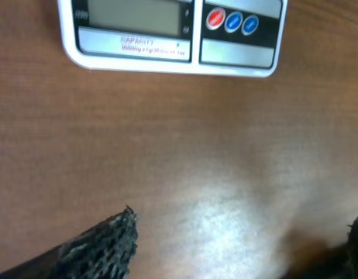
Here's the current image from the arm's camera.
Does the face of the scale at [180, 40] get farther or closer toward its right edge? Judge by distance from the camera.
farther
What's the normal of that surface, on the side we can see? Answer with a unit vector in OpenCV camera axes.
[0.31, 0.36, -0.88]
